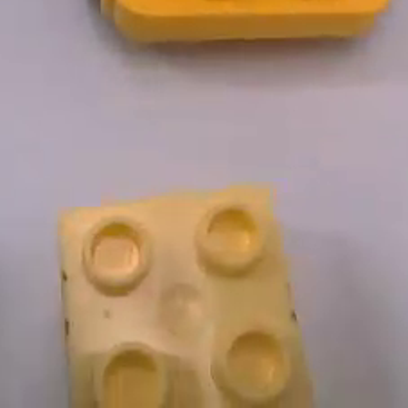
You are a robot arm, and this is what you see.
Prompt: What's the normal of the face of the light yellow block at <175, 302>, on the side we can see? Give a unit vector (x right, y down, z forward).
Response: (0.05, -0.28, -0.96)

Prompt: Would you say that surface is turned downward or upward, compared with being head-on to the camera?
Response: up

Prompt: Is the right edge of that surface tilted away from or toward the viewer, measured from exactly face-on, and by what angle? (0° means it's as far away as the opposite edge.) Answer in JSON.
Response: {"direction": "away", "degrees": 1}

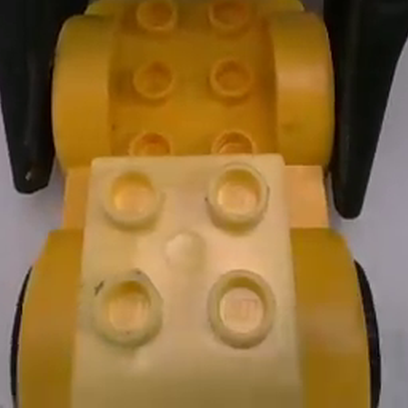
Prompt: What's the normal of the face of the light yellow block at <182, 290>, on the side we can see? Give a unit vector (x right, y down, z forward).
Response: (-0.04, -0.22, -0.97)

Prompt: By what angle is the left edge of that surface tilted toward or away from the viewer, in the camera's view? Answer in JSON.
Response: {"direction": "away", "degrees": 4}

